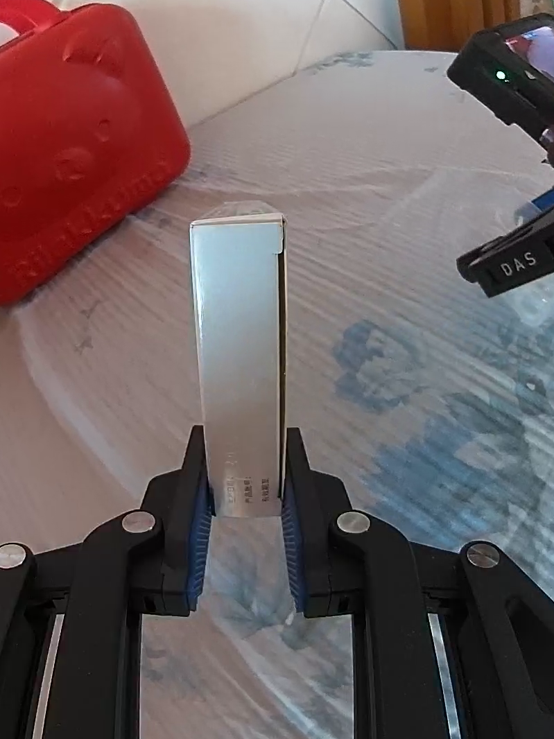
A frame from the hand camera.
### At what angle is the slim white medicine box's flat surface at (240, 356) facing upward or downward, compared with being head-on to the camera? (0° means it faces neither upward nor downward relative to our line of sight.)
16° down.

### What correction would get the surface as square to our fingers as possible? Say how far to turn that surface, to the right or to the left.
Turn it 4° right.

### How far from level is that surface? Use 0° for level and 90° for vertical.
52°.

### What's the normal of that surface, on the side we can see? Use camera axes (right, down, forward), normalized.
(0.02, 0.31, -0.95)

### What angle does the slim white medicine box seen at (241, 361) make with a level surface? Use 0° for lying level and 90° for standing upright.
49°.

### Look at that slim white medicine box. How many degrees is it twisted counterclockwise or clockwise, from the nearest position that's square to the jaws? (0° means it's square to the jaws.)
1° CCW.

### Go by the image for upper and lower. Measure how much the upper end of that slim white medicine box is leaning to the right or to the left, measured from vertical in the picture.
1° left.

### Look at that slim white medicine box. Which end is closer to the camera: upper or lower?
Upper.

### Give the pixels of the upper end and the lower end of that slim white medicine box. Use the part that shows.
(238, 203) and (245, 518)

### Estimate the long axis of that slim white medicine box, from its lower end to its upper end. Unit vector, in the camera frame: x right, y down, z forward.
(0.00, -0.95, -0.31)

